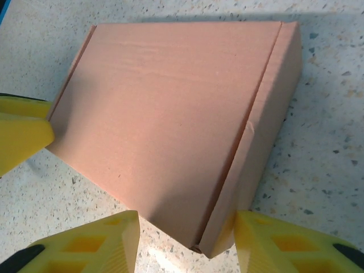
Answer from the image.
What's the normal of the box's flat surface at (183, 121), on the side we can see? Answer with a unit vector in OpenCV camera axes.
(-0.48, -0.29, -0.83)

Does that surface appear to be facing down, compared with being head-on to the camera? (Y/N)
N

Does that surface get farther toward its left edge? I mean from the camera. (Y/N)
Y

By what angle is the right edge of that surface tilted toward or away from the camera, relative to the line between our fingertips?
28° toward the camera

